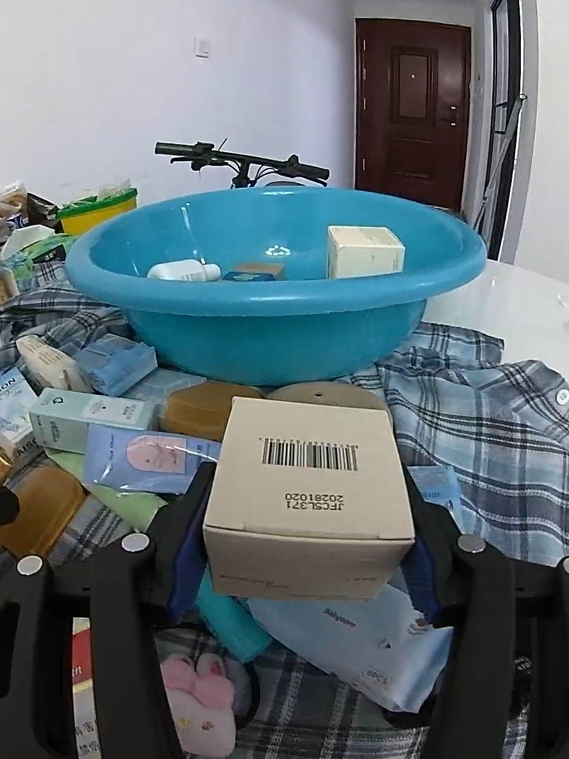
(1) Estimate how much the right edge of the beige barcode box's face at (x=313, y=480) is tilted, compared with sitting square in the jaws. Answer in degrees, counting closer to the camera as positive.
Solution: -4
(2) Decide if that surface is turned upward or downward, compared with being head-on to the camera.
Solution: upward
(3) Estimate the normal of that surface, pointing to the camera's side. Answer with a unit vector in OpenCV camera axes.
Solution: x=0.06, y=-0.79, z=-0.61
